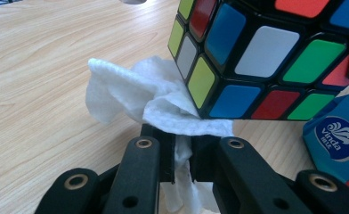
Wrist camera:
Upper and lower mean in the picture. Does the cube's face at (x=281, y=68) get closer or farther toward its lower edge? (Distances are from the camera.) Farther
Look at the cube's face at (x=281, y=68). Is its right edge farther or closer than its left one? Farther
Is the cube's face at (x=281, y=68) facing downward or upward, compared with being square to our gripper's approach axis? Down
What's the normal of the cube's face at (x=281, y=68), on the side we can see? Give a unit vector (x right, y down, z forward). x=0.21, y=0.70, z=-0.68
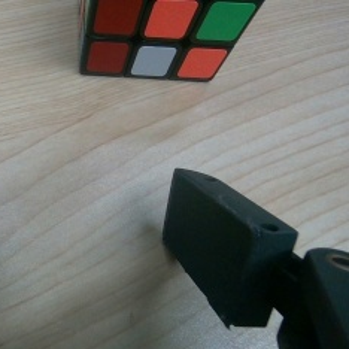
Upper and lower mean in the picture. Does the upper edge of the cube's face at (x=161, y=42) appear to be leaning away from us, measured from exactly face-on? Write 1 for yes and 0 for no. 0
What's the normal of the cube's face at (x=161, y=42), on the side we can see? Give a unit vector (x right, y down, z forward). x=0.15, y=0.85, z=-0.50
